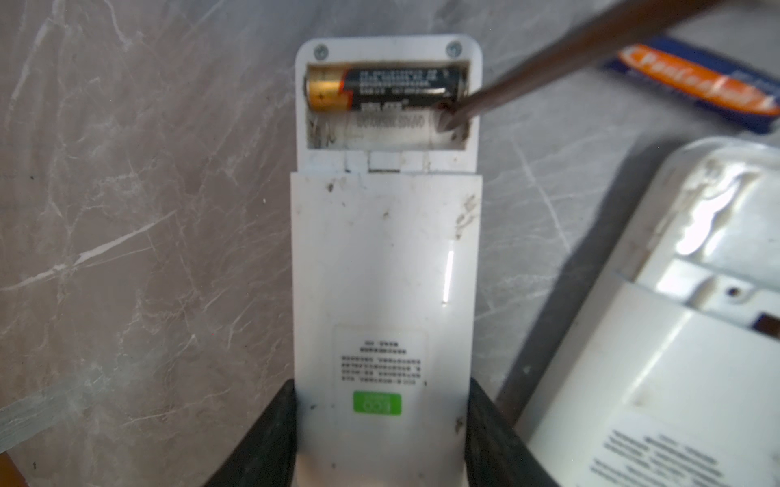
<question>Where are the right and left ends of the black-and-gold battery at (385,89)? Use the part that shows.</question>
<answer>(465,86) and (305,91)</answer>
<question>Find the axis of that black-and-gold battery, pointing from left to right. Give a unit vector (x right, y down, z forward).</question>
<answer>x=1.00, y=0.02, z=-0.07</answer>
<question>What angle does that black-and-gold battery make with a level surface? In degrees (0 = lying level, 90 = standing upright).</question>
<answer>17 deg</answer>
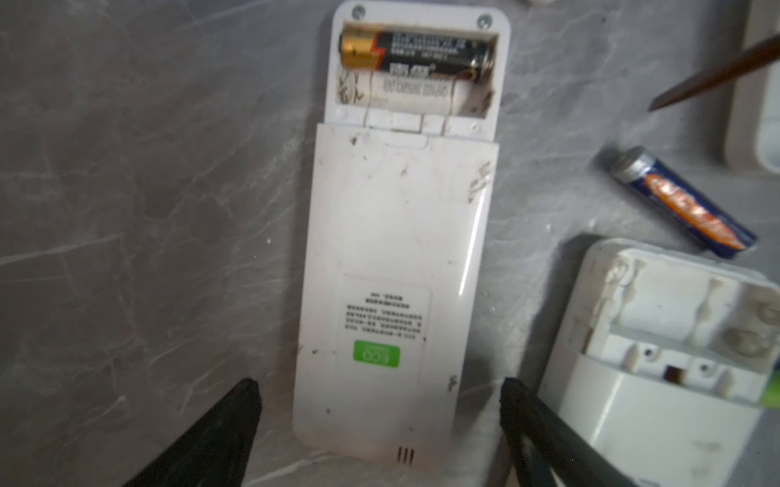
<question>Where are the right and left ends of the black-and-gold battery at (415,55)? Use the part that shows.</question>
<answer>(493,64) and (339,46)</answer>
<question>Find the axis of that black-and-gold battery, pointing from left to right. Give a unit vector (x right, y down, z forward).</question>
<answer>x=0.98, y=0.16, z=-0.06</answer>
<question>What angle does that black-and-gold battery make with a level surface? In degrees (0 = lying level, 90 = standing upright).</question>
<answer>0 deg</answer>
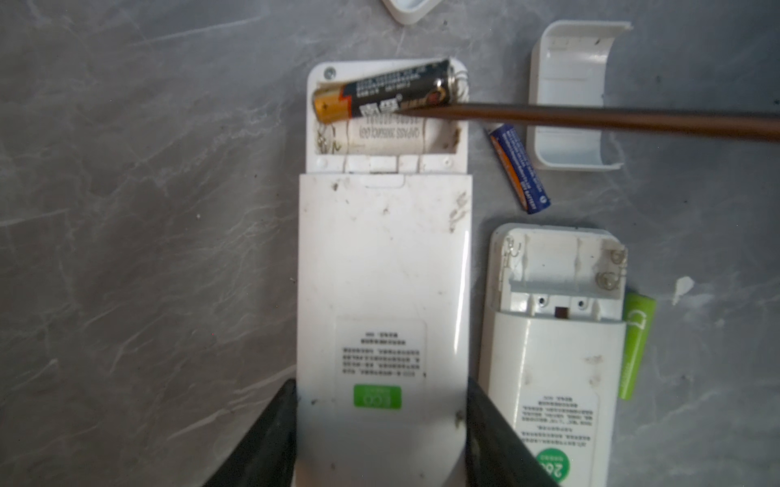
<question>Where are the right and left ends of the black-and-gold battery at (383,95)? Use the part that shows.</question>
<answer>(455,79) and (314,109)</answer>
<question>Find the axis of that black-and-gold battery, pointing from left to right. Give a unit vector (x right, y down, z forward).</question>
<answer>x=0.98, y=-0.10, z=-0.16</answer>
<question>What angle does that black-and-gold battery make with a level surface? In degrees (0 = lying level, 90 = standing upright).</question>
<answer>9 deg</answer>
